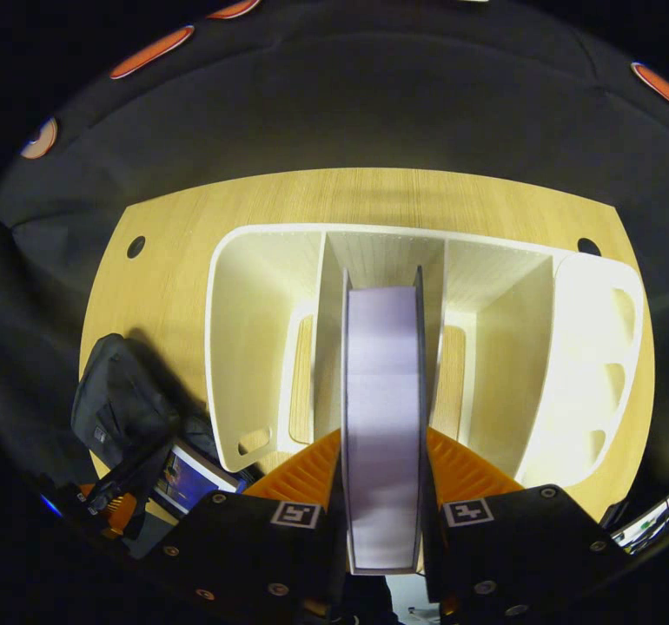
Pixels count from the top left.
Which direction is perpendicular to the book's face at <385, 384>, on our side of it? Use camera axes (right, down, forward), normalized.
x=-0.18, y=-0.28, z=-0.94
